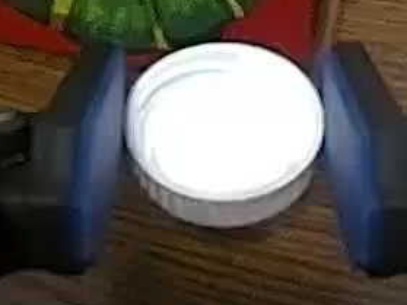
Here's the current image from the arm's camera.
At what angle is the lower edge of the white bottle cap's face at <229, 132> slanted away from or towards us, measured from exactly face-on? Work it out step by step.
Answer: Normal (right, down, forward): x=-0.03, y=-0.58, z=-0.81
Result: towards by 37 degrees
